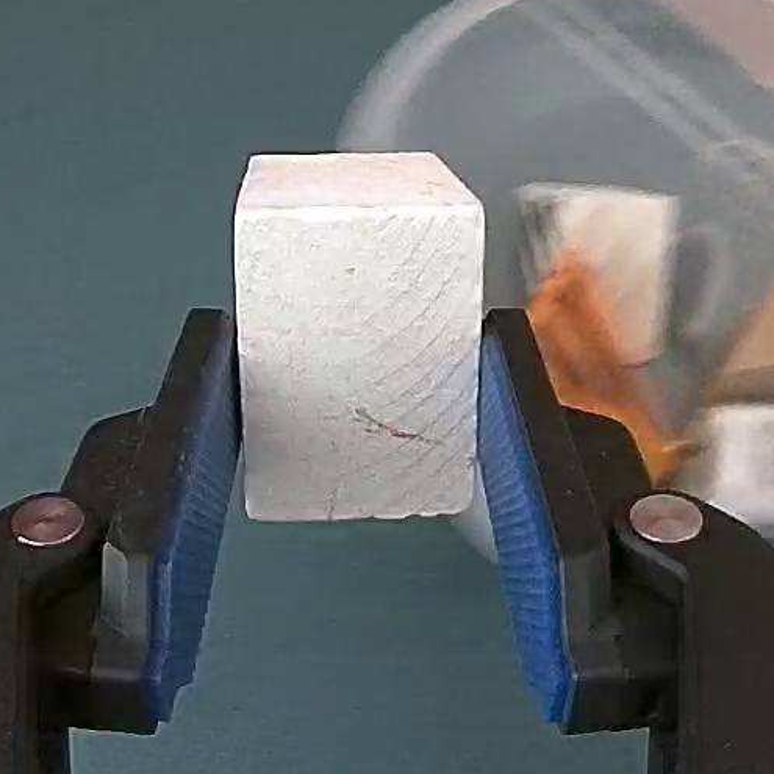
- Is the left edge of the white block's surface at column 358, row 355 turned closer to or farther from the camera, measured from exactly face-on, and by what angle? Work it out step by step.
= Normal (right, down, forward): (0.08, 0.41, -0.91)
Result: 4° closer
